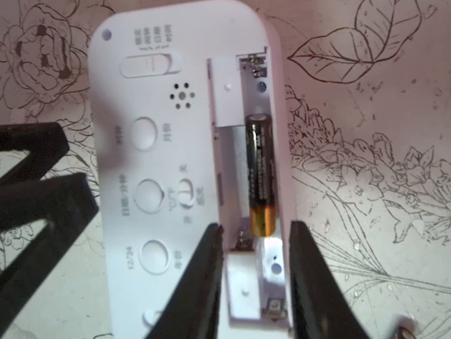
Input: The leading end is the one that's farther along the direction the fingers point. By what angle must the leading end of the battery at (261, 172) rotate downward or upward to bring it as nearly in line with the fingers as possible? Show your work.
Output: Ends: upper (258, 113); lower (263, 237)
Axis, lower to upper (right, down, forward): [-0.06, -0.95, -0.30]
Fingers: [0.09, -0.69, 0.72]
Result: Turn it downward by 65 degrees
